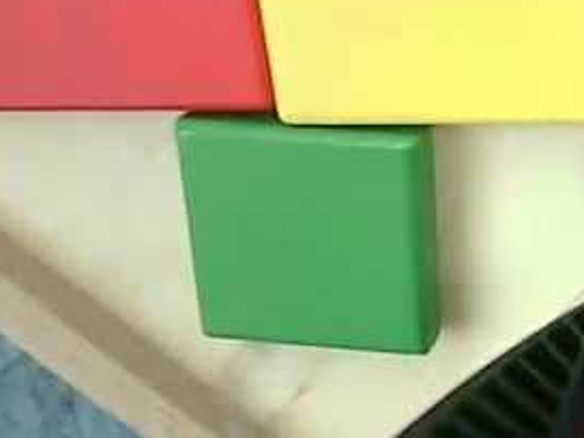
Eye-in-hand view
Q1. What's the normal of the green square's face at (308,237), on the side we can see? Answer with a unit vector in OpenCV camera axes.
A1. (-0.42, 0.38, -0.83)

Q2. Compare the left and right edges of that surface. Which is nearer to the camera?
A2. right

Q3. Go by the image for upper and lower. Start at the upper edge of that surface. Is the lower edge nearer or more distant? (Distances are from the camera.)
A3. more distant

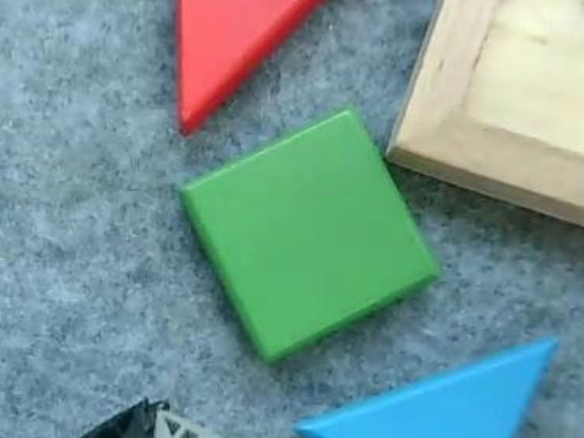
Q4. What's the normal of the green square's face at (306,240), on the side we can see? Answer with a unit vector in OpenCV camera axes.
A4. (0.10, -0.21, -0.97)

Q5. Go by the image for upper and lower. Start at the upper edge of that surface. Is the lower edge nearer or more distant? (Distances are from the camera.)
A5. nearer

